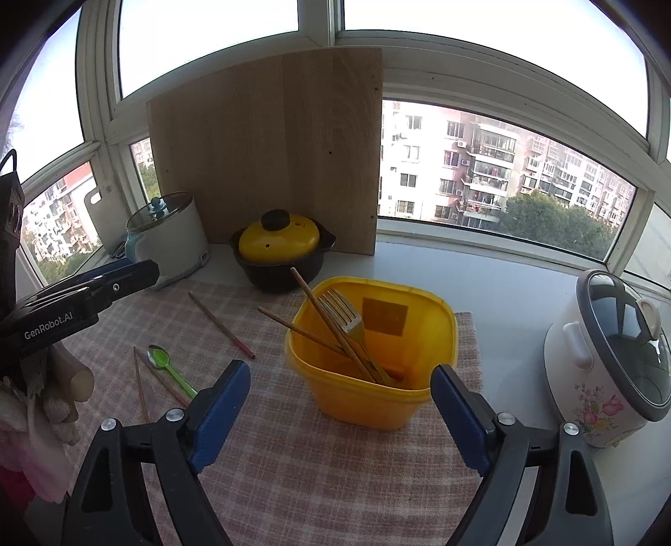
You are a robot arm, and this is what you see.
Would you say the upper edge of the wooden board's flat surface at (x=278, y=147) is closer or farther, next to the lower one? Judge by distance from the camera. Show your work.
Normal (right, down, forward): [-0.21, 0.56, -0.80]
Result: closer
